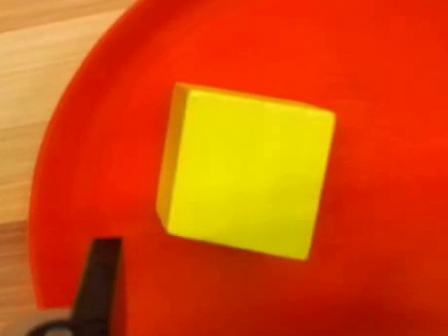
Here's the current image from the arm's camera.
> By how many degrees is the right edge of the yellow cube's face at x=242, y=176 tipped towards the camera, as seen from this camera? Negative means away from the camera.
3
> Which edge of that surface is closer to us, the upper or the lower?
the upper edge
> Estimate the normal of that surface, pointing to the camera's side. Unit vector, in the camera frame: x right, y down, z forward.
x=-0.07, y=0.18, z=-0.98
